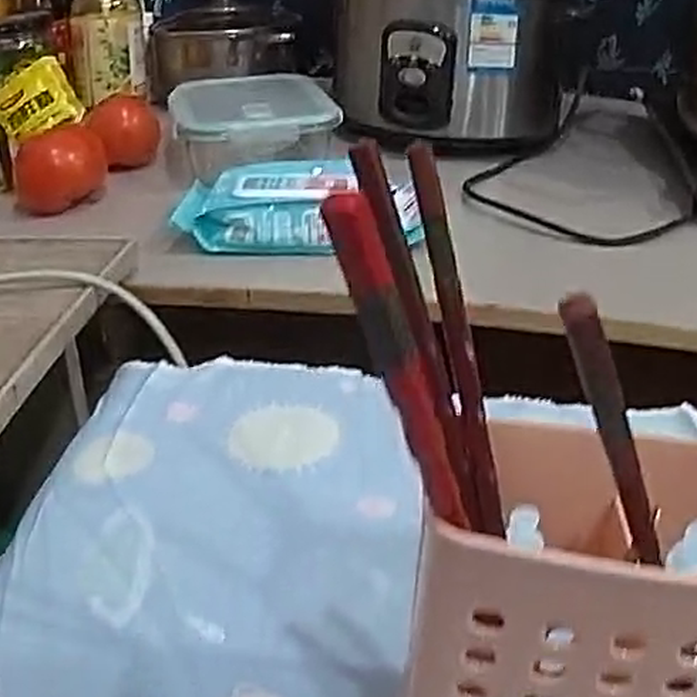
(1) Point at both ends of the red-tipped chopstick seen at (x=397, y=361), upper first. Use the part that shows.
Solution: (x=336, y=193) and (x=456, y=529)
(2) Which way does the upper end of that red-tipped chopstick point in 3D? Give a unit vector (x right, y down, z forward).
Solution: (-0.29, -0.70, -0.65)
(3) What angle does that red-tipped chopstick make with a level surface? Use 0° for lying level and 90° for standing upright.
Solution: 69 degrees
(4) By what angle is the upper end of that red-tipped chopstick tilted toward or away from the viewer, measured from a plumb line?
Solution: 13 degrees toward the viewer
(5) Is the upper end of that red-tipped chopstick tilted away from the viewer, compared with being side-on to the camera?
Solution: No
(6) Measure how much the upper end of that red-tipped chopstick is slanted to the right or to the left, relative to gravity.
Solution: 17 degrees to the left
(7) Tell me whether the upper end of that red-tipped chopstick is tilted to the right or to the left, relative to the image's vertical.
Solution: To the left
